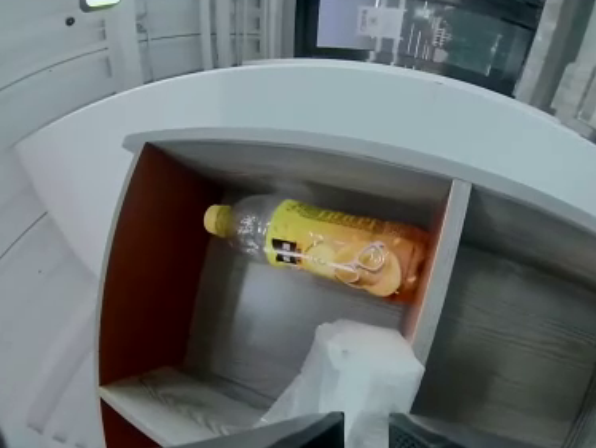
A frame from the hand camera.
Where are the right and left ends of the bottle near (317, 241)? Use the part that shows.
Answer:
(421, 270) and (205, 214)
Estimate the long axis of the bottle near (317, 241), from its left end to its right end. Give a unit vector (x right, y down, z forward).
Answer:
(0.86, 0.20, -0.46)
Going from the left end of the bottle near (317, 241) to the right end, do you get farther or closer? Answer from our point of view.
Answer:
Closer
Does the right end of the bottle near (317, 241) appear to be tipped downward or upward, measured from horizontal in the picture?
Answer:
Down
